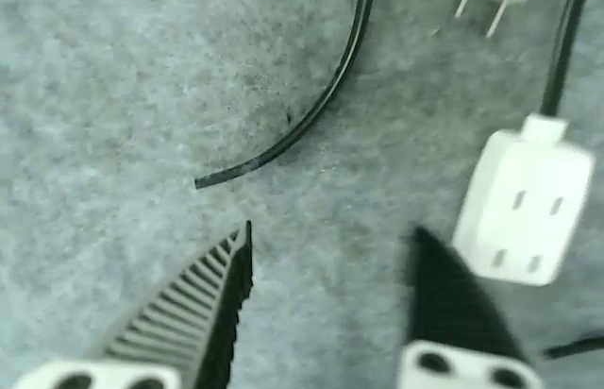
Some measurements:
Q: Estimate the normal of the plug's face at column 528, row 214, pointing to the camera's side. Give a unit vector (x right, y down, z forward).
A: [-0.02, 0.29, -0.96]
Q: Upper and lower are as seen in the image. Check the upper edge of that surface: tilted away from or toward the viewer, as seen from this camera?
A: toward the viewer
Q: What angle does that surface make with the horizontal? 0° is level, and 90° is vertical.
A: 3 degrees
